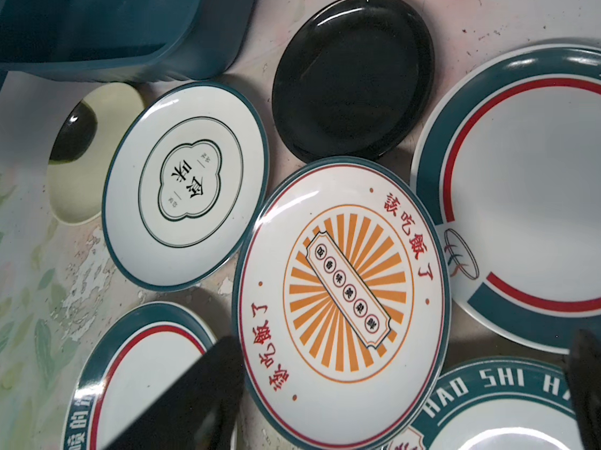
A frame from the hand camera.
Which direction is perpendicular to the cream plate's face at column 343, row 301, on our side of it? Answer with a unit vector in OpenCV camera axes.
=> [-0.63, -0.08, -0.77]
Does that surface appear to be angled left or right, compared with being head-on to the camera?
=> Left
